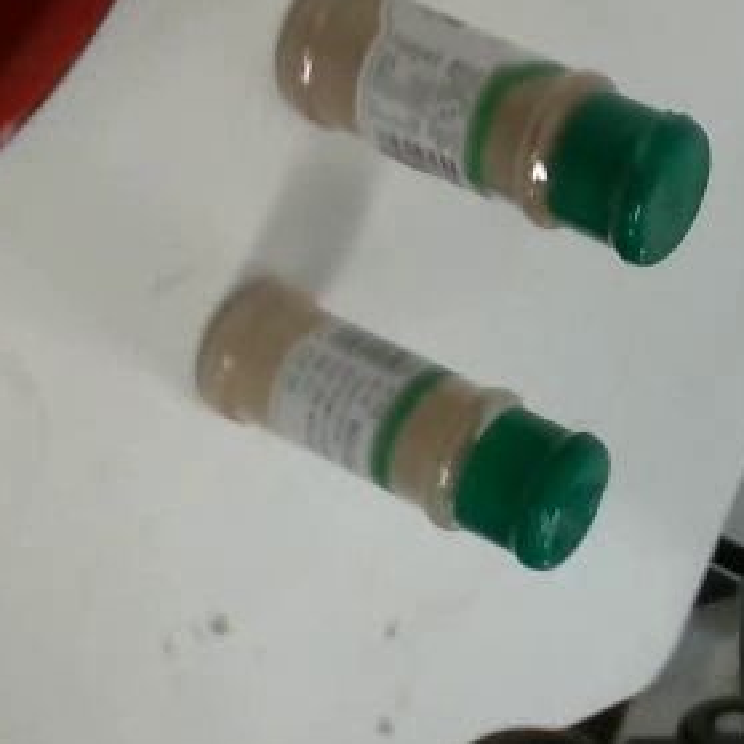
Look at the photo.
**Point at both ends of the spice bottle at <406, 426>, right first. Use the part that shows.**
<589, 527> and <211, 319>

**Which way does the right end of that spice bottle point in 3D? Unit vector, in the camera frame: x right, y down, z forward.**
(0.76, 0.43, -0.49)

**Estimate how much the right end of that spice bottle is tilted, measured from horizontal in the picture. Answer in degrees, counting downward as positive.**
29

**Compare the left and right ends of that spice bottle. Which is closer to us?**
Right.

